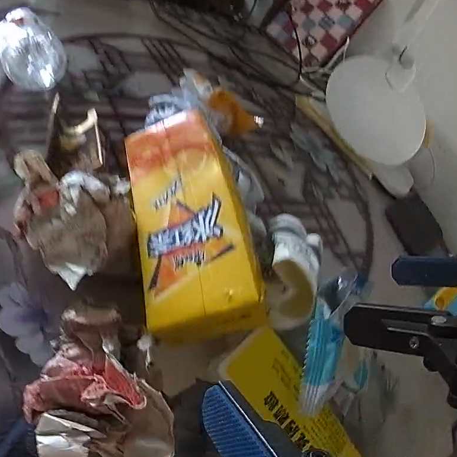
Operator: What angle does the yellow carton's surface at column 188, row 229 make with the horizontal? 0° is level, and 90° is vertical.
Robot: 42 deg.
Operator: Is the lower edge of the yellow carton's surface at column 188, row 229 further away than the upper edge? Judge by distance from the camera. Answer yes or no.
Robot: No.
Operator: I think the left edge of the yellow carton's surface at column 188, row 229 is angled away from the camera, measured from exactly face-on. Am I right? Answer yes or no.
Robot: Yes.
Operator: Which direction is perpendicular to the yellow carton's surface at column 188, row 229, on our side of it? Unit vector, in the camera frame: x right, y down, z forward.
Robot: [-0.23, -0.50, -0.83]
